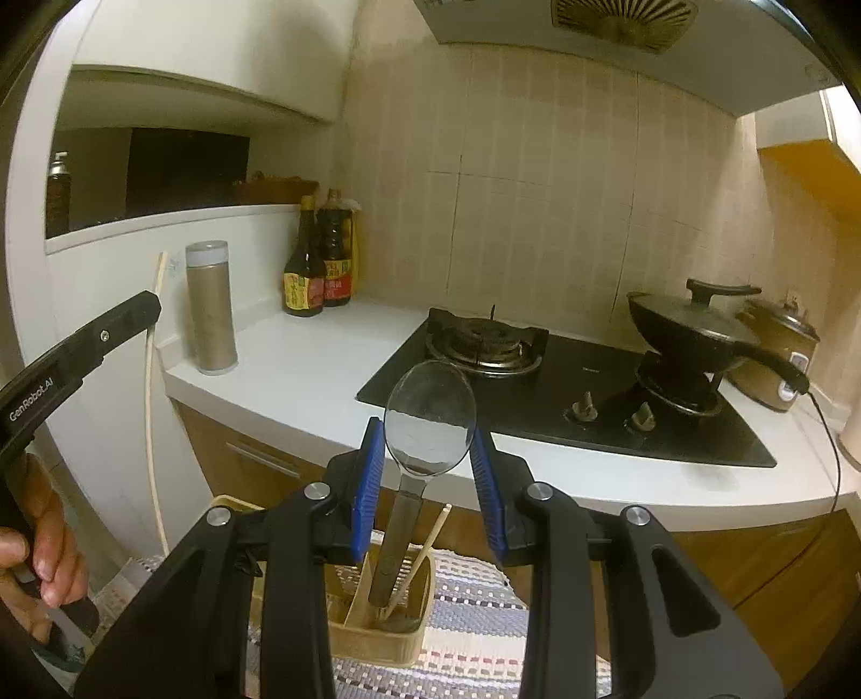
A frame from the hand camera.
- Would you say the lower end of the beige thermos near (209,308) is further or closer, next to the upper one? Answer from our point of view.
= further
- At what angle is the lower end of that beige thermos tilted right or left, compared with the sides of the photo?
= 5 degrees right
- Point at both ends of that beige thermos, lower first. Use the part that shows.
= (218,374) and (206,241)
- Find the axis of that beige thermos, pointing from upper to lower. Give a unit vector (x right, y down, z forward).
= [-0.13, 0.90, 0.41]
